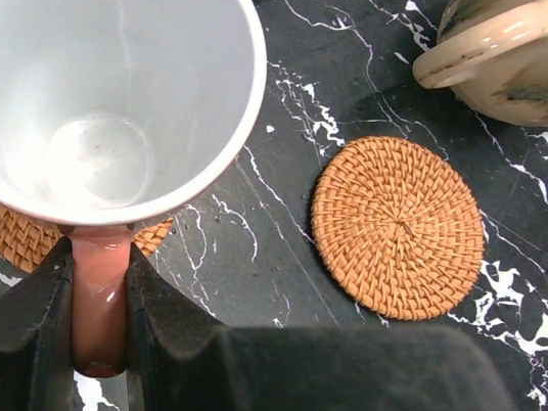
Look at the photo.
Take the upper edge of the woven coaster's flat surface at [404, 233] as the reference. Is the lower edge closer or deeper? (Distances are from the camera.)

Closer.

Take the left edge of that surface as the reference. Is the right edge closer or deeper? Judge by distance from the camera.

Deeper.

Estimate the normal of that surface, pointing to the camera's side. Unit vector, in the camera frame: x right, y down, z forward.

[0.45, -0.22, -0.87]

